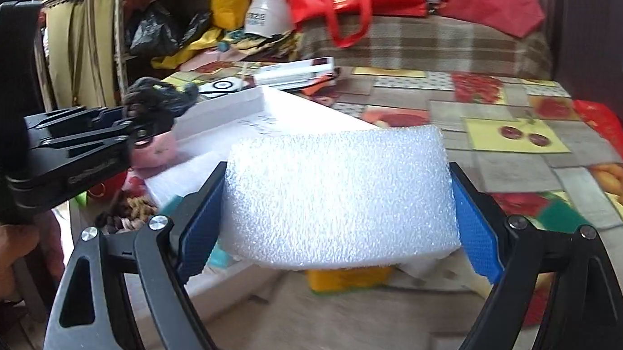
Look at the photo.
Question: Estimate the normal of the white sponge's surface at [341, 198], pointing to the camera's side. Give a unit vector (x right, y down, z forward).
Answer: [-0.12, -0.29, -0.95]

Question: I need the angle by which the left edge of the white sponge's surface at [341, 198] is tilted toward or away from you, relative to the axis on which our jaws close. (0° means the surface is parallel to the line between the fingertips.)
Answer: 2° away from me

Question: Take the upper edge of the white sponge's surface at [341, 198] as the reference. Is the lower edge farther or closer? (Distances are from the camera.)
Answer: closer

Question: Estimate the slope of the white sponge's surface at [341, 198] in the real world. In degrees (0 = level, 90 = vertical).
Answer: 35°

